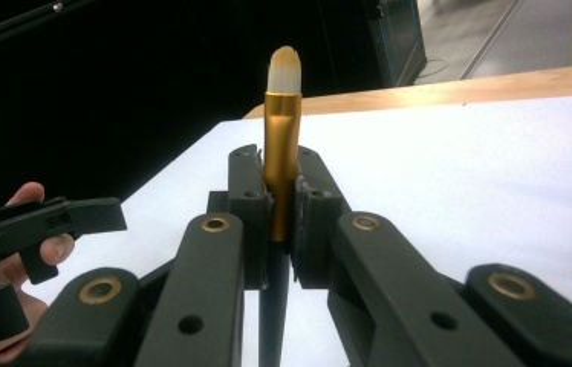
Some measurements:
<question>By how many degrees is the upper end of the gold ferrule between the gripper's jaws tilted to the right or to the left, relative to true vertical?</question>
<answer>27 degrees to the right</answer>
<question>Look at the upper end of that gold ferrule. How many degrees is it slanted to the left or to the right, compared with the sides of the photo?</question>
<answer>1 degree to the right</answer>
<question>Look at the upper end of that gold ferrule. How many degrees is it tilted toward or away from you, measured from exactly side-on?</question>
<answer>5 degrees toward me</answer>
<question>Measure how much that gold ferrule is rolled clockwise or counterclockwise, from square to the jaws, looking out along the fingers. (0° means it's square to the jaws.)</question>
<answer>0 degrees</answer>
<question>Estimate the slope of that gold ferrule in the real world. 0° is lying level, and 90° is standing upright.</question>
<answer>57 degrees</answer>
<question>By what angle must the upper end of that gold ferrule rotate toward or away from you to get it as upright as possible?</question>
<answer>Turn it 23 degrees toward me</answer>
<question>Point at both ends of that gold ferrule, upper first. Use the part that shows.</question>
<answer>x=283, y=92 and x=280, y=240</answer>
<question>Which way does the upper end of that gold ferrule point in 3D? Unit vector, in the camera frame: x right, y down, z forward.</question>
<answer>[0.02, -0.99, -0.13]</answer>
